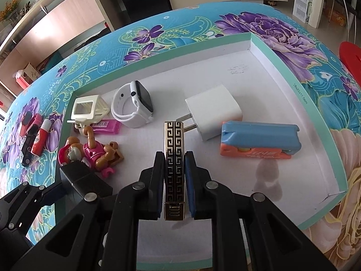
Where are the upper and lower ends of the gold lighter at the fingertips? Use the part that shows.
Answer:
<174, 121> and <174, 220>
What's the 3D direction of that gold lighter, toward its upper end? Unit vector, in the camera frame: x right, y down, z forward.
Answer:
x=-0.01, y=-0.98, z=0.18
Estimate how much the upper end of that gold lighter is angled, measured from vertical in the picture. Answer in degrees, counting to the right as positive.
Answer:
0
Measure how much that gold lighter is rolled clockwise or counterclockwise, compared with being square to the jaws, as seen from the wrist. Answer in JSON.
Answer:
{"direction": "none", "degrees": 0}
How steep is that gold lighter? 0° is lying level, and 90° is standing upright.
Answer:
13°.
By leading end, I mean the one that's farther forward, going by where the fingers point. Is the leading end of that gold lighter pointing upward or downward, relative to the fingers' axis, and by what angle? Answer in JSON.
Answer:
{"direction": "up", "degrees": 58}
